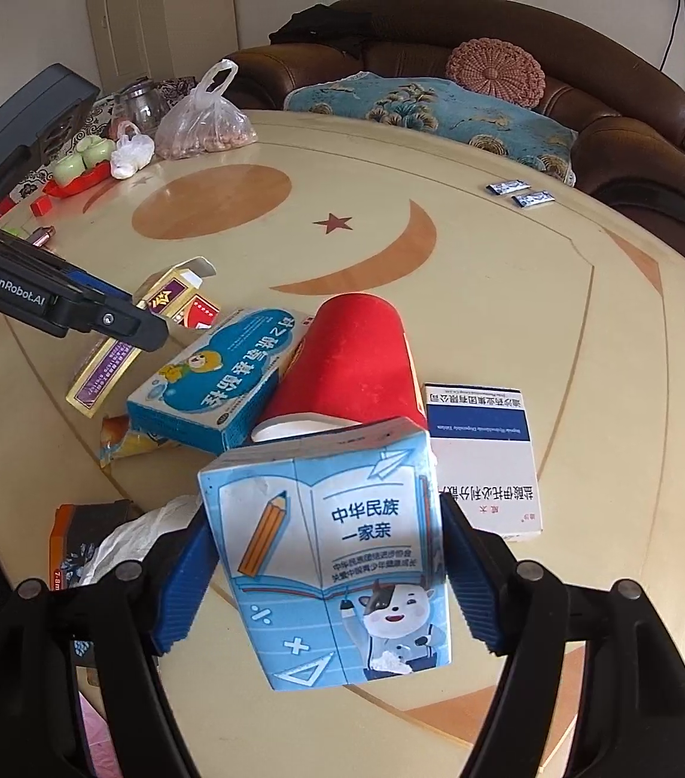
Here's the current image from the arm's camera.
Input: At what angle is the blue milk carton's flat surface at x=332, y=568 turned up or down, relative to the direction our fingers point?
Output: up by 12°
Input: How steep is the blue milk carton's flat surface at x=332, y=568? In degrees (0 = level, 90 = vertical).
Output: 34°
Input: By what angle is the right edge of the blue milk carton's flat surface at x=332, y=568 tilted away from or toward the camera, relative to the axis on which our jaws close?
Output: toward by 2°
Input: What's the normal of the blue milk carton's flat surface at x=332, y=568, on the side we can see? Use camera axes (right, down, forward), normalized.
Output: (0.01, 0.00, -1.00)
